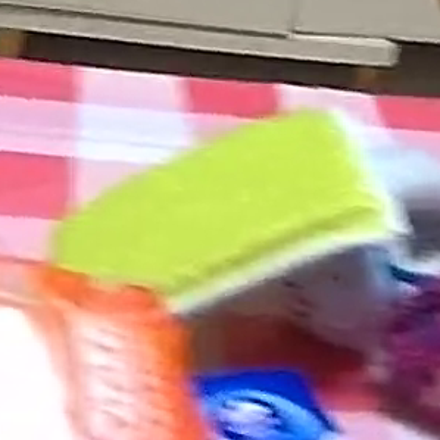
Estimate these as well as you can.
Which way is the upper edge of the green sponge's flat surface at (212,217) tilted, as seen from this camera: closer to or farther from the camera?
farther from the camera

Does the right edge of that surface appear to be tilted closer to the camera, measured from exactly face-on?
yes

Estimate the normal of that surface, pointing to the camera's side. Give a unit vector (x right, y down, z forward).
x=-0.39, y=-0.71, z=-0.58

